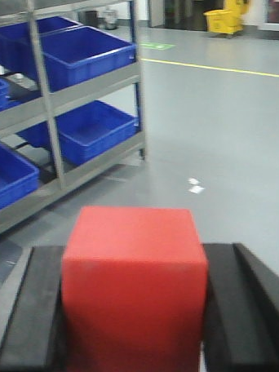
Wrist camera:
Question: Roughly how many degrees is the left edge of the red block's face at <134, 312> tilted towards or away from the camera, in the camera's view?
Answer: 0°

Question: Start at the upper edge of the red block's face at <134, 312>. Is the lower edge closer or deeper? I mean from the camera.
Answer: deeper

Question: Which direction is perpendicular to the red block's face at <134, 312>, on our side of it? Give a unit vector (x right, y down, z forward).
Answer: [0.02, 0.38, -0.92]

